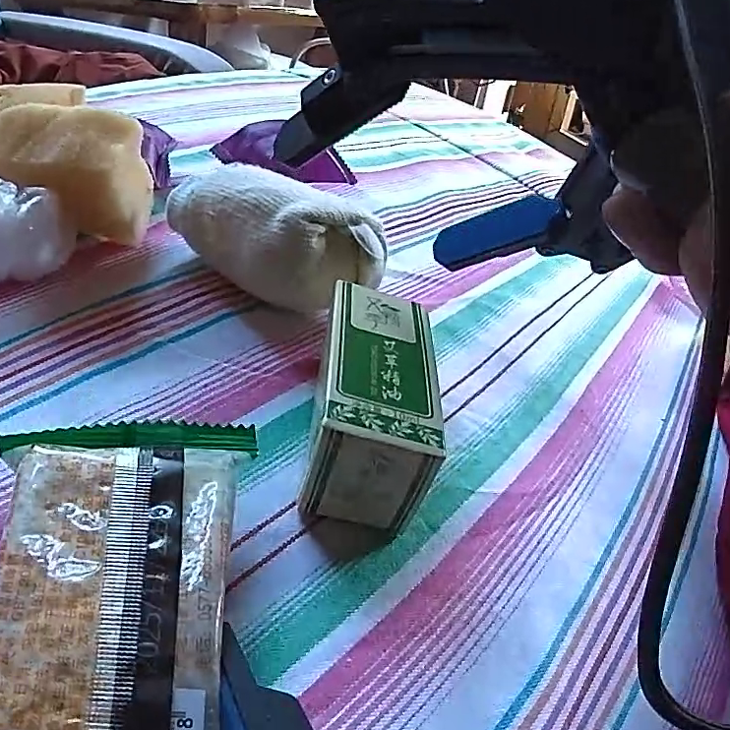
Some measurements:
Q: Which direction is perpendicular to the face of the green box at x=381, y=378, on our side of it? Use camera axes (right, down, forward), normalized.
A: [0.28, -0.78, -0.56]
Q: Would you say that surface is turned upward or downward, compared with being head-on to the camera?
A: up
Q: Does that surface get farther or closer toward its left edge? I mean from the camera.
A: closer
